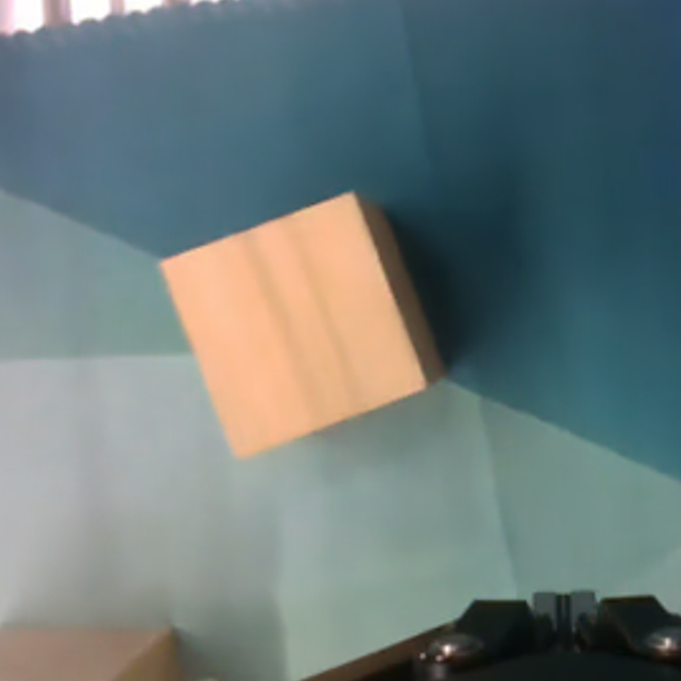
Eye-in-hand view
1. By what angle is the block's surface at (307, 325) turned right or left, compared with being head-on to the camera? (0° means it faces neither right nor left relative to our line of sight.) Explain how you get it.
Normal (right, down, forward): x=-0.18, y=0.04, z=-0.98
Result: Left by 12 degrees.
